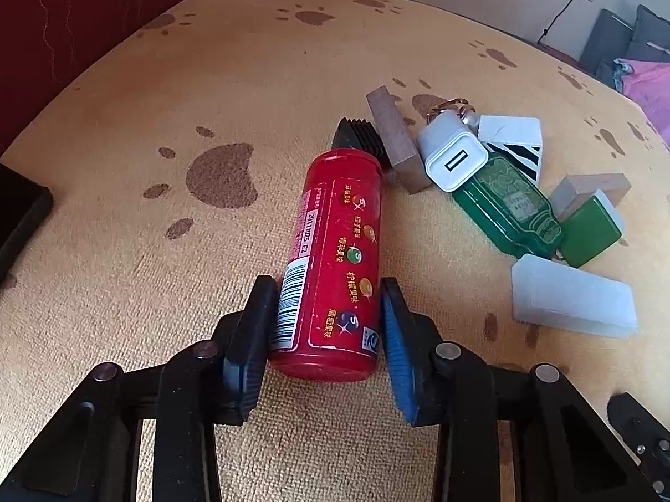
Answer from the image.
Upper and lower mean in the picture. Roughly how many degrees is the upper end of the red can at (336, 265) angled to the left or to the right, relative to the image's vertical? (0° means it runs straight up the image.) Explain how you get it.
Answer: Ends: upper (345, 148); lower (325, 381)
Result: 5 degrees right.
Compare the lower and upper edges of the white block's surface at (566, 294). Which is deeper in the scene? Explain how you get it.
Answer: Normal (right, down, forward): [0.16, -0.44, -0.88]
Result: Upper.
